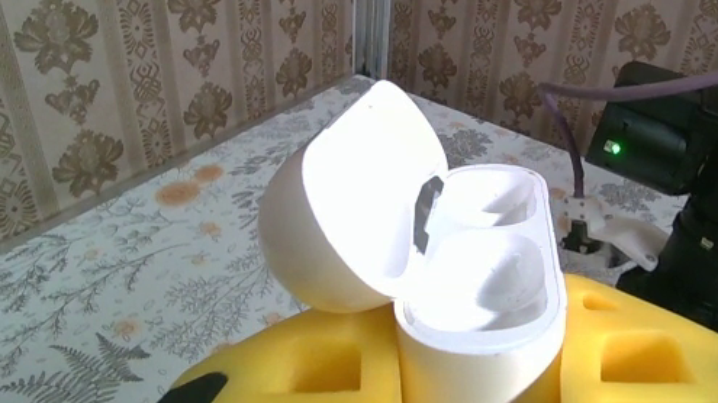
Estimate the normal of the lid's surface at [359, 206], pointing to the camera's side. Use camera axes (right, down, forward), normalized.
[0.79, -0.46, -0.40]

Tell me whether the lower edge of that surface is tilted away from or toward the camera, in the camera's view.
Toward the camera

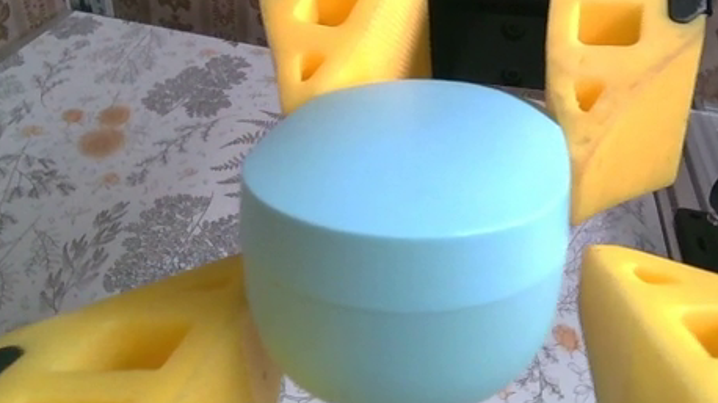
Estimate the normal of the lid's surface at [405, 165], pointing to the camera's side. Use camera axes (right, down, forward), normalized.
[-0.01, -0.84, -0.55]

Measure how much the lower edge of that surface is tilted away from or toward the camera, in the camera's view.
60° toward the camera

